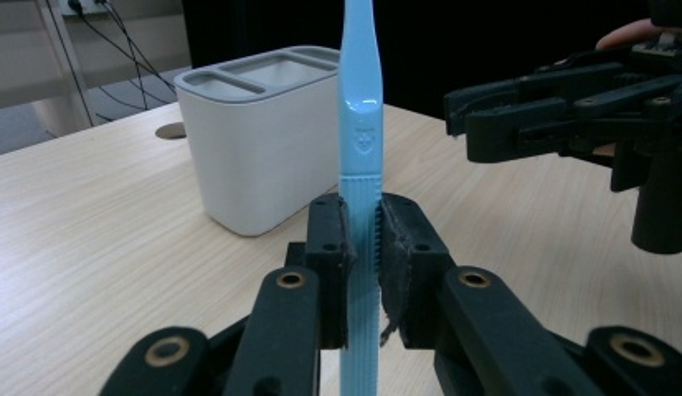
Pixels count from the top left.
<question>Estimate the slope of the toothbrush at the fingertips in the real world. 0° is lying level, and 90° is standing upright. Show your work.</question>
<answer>Ends: upper column 358, row 0; lower column 367, row 395
Axis, lower to upper (right, down, forward): [-0.04, -0.97, -0.25]
Up: [0.06, -0.82, -0.58]
Result: 68 degrees.</answer>
